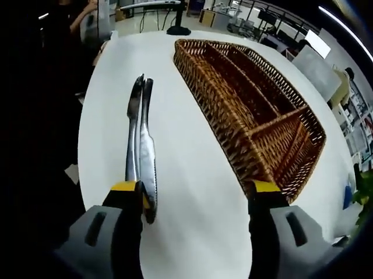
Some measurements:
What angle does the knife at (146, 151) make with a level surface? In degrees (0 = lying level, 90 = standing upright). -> 0°.
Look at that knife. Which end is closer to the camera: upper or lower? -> The lower end.
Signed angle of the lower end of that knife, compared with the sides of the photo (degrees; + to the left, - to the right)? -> -4
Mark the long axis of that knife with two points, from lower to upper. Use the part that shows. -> (157, 223) and (147, 78)
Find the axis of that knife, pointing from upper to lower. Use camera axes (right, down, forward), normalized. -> x=0.19, y=0.89, z=-0.41
